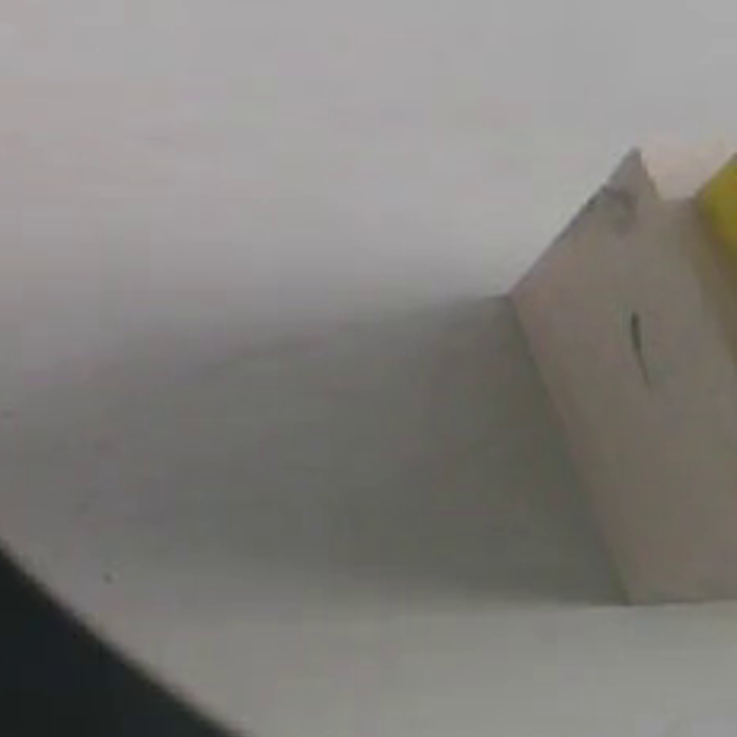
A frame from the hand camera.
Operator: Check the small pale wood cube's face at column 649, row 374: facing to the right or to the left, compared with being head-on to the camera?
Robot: left
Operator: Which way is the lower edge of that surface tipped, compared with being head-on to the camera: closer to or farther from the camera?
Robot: farther
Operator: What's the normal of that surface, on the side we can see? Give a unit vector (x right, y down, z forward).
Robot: [-0.93, 0.11, -0.35]
